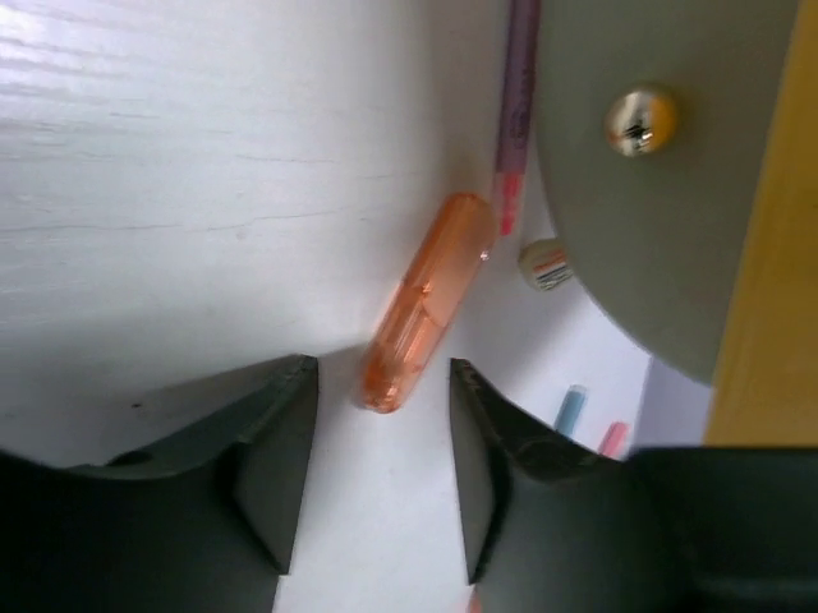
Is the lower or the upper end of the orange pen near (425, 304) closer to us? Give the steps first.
Ends: upper (479, 197); lower (372, 409)
Axis, lower to upper (right, down, forward): [0.44, -0.86, 0.25]
Result: Lower

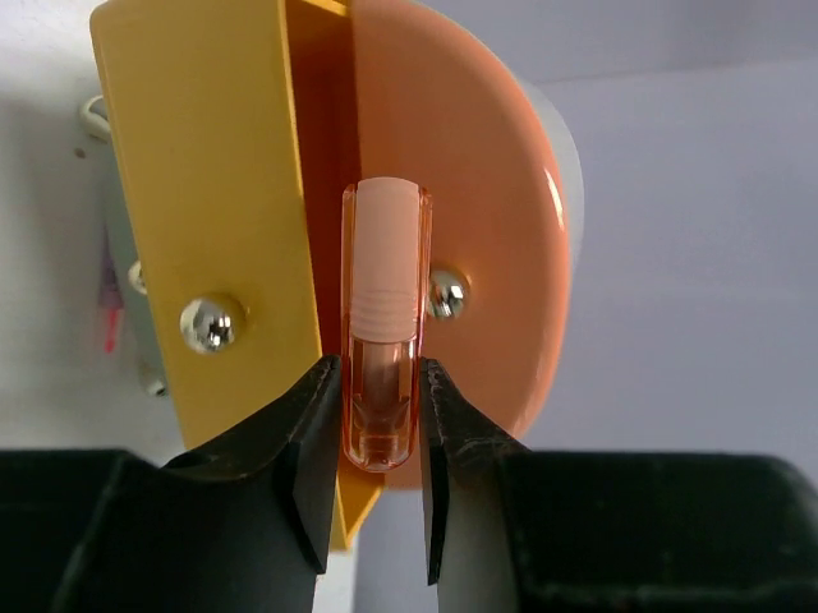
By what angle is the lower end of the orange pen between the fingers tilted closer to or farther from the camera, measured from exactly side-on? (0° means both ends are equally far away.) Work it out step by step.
Ends: lower (375, 470); upper (391, 178)
Axis, upper to lower (right, down, forward): [-0.06, 1.00, 0.01]
Result: Farther by 3°

